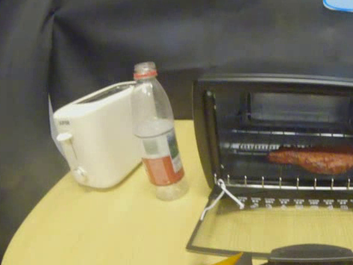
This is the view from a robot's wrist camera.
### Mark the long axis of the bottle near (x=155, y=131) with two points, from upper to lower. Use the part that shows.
(x=145, y=62) and (x=175, y=199)

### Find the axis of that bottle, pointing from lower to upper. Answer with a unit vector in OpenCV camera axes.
[-0.18, -0.93, -0.31]

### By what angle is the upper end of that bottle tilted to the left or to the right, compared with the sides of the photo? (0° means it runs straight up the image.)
12° left

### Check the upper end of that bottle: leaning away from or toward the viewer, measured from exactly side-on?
toward

